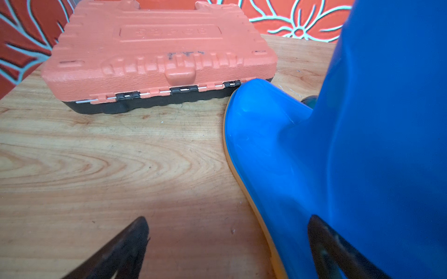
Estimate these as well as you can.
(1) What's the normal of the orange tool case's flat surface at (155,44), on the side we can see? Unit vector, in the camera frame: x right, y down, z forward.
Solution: [0.09, -0.55, -0.83]
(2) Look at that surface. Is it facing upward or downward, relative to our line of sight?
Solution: Up
